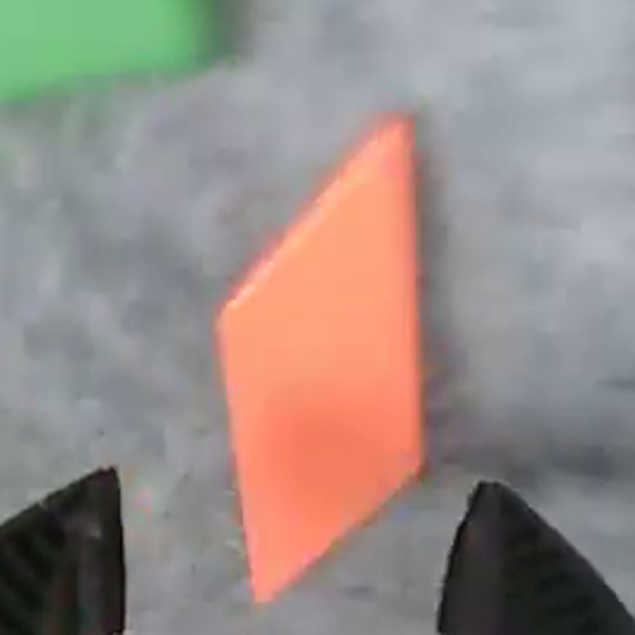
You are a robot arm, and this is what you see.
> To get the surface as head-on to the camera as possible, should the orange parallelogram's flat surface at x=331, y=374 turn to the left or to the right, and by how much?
Turn it 5 degrees left.
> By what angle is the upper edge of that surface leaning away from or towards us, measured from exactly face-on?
29 degrees towards.
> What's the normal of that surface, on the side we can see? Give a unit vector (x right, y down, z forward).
(0.07, 0.43, -0.90)
